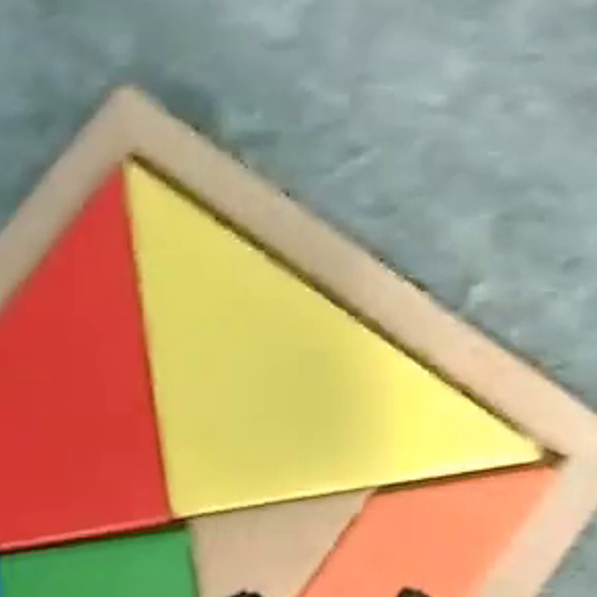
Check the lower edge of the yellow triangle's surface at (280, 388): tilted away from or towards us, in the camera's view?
towards
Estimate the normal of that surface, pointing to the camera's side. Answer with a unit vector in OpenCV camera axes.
(0.01, -0.29, -0.96)
